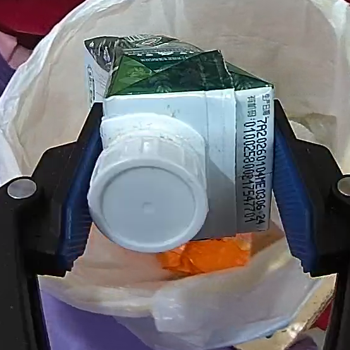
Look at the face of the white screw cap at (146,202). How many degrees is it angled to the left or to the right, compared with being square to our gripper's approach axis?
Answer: Right by 2 deg.
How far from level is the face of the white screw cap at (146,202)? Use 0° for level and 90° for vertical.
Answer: 53 deg.
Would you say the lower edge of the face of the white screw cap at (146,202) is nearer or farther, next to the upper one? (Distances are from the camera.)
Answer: Farther.
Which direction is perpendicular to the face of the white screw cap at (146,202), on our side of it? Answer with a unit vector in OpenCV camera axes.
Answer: [0.00, 0.45, -0.89]
